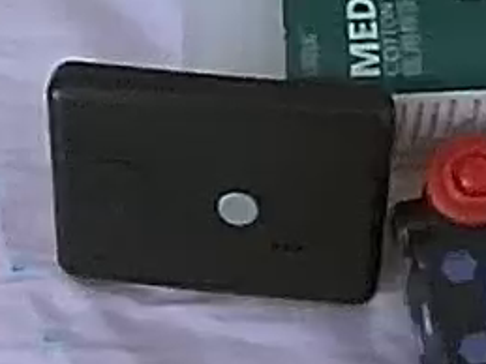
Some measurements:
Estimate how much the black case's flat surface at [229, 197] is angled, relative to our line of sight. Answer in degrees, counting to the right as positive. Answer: -9
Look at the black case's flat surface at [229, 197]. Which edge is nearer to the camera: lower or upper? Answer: The upper edge
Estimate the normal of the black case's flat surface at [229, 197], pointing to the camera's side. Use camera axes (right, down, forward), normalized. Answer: x=-0.12, y=0.58, z=-0.81
